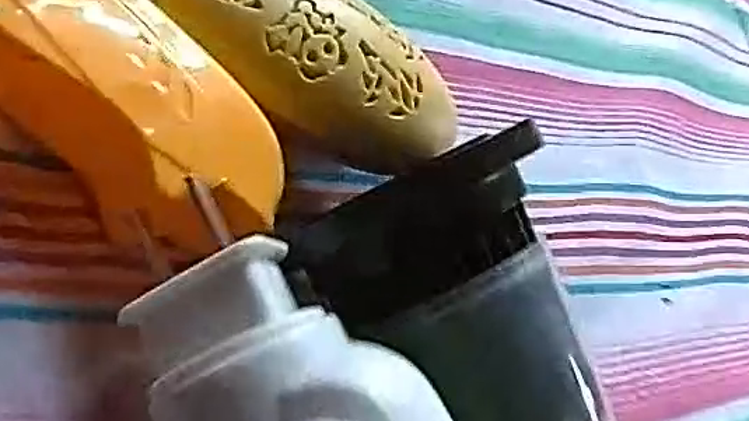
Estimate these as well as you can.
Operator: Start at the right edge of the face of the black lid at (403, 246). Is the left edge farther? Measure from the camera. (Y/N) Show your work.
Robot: Normal (right, down, forward): [0.22, 0.01, -0.98]
Result: N
